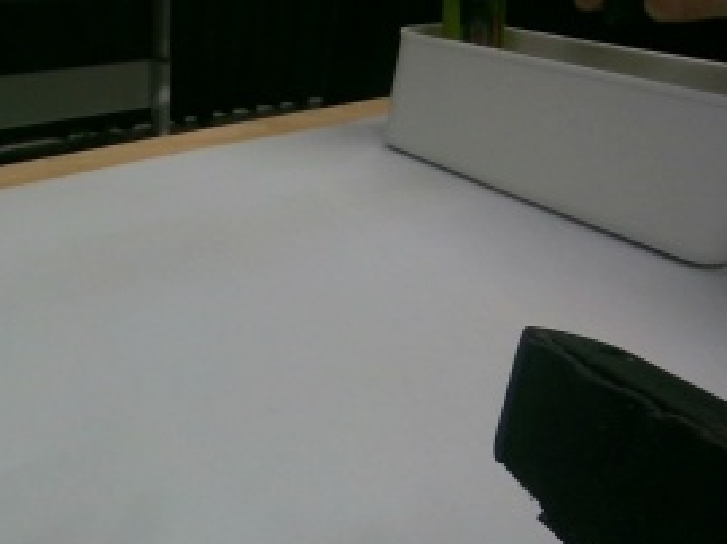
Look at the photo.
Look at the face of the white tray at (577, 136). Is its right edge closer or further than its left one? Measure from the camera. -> closer
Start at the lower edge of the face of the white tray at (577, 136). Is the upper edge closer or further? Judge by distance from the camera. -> closer
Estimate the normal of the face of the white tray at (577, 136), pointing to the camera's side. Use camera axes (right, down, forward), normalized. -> [-0.68, 0.28, -0.67]
